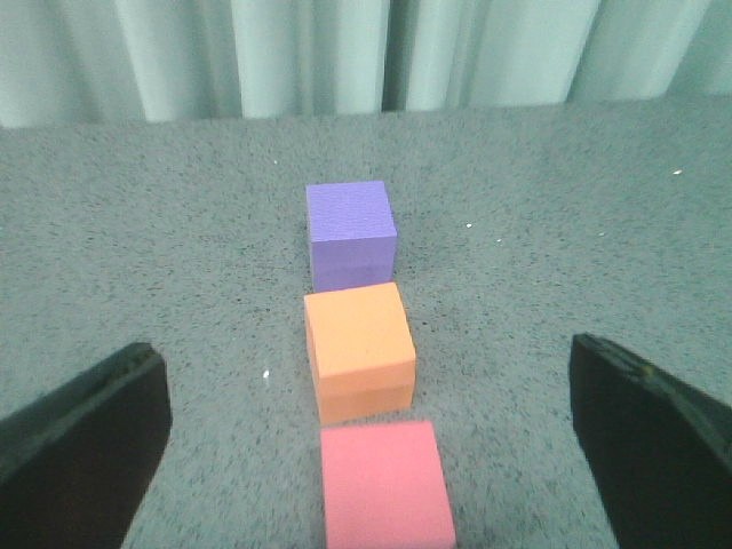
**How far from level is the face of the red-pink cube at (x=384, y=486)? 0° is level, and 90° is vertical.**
1 deg

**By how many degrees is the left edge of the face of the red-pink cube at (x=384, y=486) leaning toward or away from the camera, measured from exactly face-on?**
toward by 4 deg

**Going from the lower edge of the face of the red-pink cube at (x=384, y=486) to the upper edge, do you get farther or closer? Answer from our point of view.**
farther

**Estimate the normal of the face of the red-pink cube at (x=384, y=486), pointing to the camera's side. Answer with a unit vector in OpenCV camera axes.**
[0.03, -0.65, -0.76]

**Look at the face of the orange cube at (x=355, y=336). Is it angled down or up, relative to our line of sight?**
up

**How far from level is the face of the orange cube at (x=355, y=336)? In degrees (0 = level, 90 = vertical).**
1 deg

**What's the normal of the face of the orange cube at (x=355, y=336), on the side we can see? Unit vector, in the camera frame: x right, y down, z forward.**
[0.03, -0.65, -0.76]

